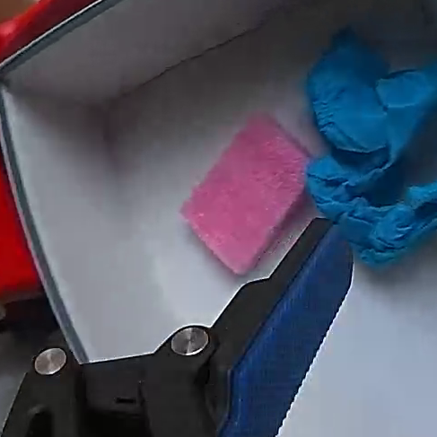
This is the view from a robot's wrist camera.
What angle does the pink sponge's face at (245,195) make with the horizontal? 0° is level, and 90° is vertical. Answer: 2 deg
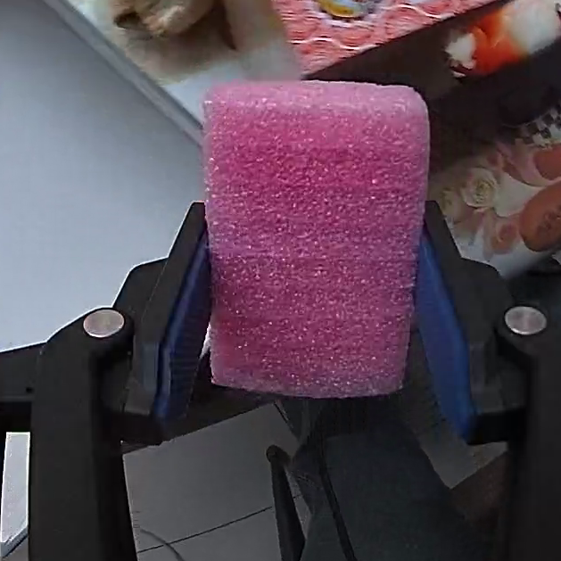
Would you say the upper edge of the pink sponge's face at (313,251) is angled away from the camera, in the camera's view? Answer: no
